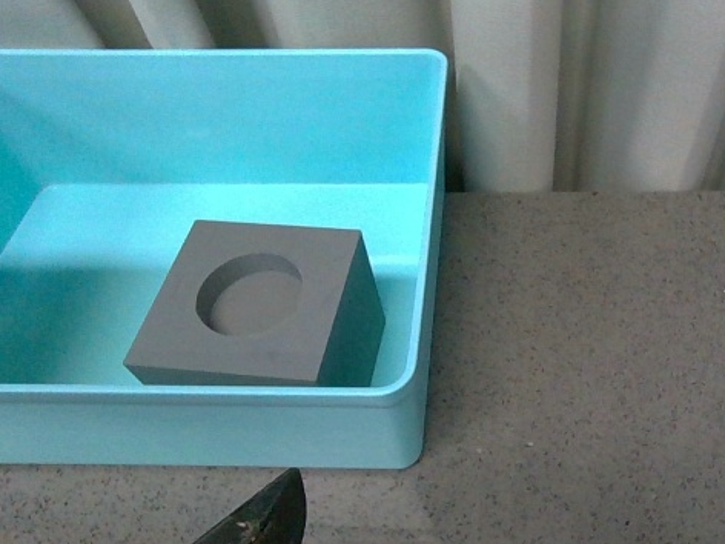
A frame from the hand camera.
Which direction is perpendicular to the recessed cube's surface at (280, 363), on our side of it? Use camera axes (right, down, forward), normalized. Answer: [-0.17, -0.64, -0.75]
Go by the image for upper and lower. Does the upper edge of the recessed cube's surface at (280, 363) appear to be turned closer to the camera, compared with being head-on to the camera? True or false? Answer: False
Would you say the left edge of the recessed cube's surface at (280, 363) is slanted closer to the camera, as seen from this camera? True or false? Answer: False
